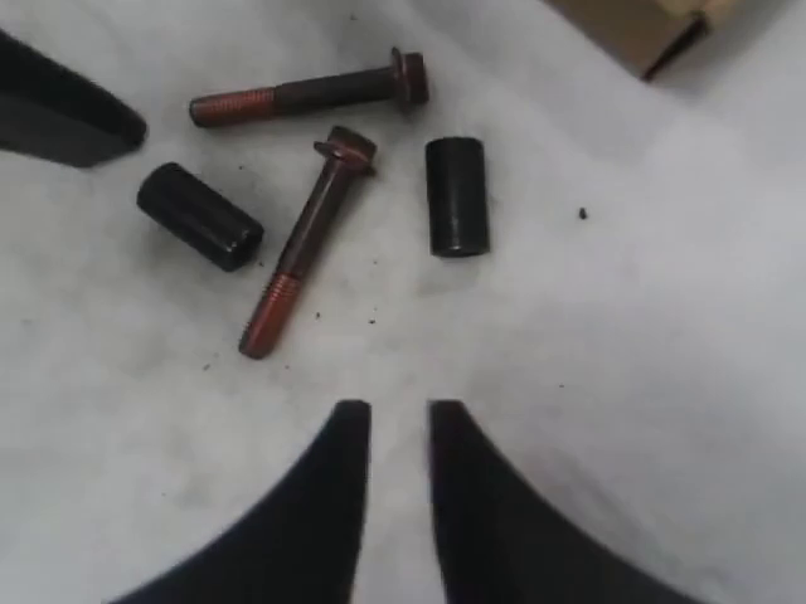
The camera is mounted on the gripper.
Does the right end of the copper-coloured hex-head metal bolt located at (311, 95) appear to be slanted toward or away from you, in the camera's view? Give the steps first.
Ends: right (426, 74); left (191, 117)
Axis, left to right (right, down, forward): [0.98, -0.15, -0.10]
Result: toward

